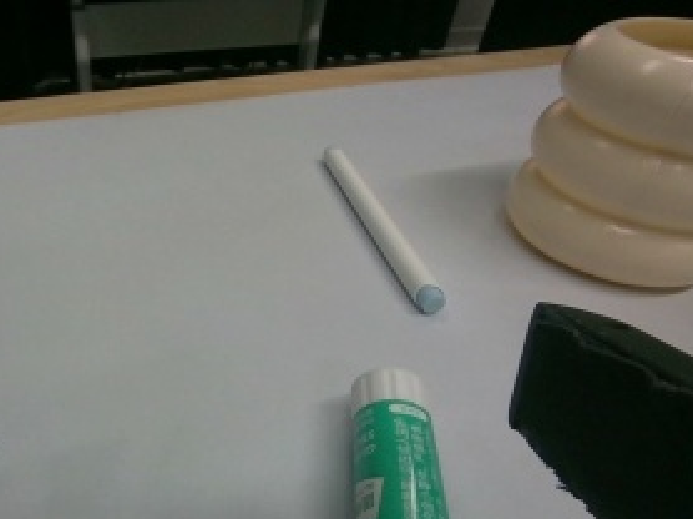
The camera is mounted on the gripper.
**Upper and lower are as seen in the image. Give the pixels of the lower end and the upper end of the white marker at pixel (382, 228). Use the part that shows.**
(437, 310) and (328, 147)

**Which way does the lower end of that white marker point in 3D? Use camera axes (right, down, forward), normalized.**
[0.32, 0.60, -0.73]

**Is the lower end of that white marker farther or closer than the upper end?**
Closer.

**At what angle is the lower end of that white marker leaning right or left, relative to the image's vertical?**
Right by 34 degrees.

